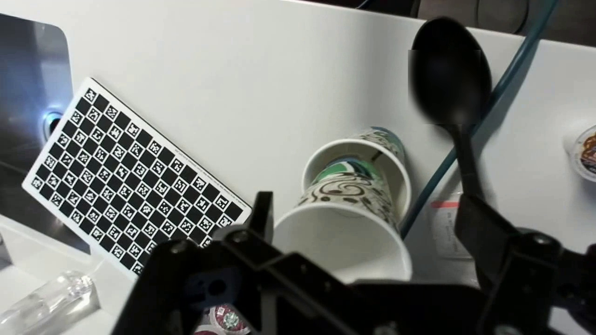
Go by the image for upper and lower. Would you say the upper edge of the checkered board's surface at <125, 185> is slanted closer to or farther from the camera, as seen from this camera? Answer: closer
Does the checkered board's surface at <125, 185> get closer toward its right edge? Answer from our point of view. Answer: yes
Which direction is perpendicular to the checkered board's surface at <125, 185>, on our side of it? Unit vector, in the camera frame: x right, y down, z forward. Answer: [-0.17, 0.08, -0.98]
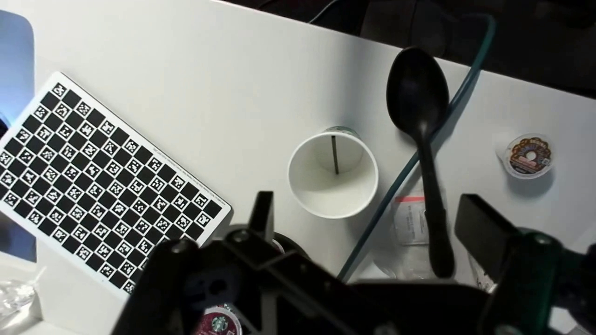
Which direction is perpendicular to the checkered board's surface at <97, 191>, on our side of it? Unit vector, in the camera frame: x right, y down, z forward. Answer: [0.03, 0.05, -1.00]
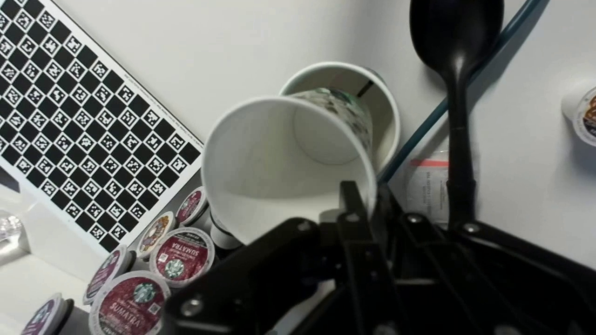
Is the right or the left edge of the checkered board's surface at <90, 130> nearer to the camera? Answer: right
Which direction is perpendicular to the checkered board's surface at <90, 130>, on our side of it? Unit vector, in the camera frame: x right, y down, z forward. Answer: [-0.08, 0.16, -0.98]
